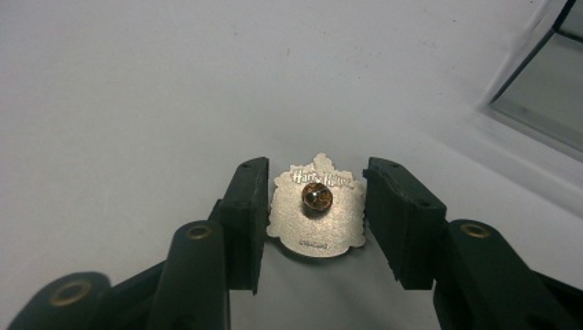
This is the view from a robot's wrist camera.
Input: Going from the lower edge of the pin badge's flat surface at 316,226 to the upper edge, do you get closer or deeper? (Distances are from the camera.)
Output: deeper
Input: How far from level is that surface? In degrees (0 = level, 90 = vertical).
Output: 1°
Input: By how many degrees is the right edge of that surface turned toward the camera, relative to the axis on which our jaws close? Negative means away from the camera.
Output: 1
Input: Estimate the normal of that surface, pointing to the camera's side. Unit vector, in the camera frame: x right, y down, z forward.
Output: (-0.01, -0.48, -0.88)
